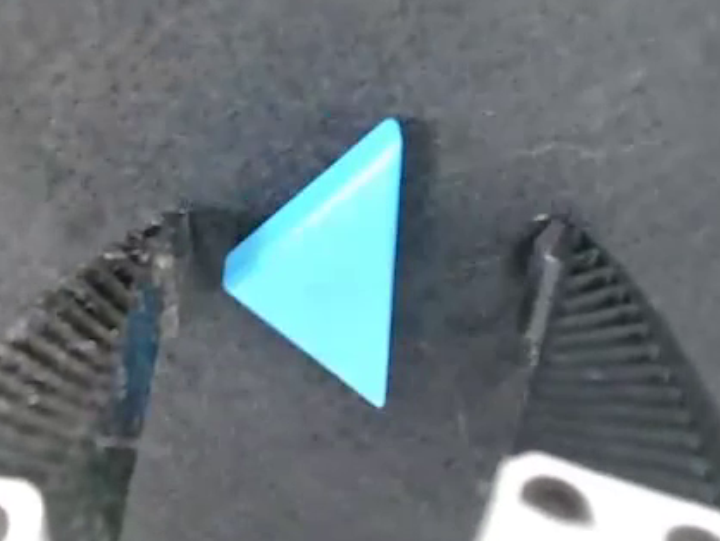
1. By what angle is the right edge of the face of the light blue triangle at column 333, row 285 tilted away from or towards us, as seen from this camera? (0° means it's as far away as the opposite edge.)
4 degrees away
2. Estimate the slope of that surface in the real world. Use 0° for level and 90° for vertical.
4 degrees
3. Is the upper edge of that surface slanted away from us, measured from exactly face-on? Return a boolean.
false
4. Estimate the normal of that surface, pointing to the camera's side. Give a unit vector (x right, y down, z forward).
[0.09, 0.56, -0.82]
